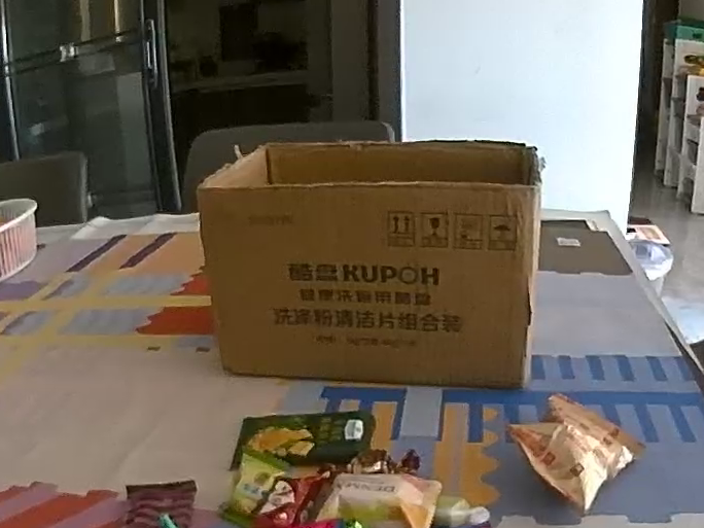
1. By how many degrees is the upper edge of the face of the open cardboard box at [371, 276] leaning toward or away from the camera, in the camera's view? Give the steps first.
Normal (right, down, forward): (-0.23, 0.39, -0.89)
Result: toward the camera by 24 deg
